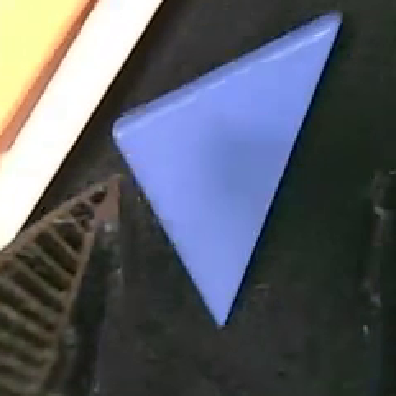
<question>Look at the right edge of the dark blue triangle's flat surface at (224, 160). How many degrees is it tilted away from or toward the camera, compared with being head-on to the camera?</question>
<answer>away from the camera by 4°</answer>
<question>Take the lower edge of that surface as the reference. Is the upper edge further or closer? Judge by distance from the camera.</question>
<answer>closer</answer>
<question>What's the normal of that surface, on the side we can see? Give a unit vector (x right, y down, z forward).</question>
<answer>(0.03, 0.44, -0.90)</answer>
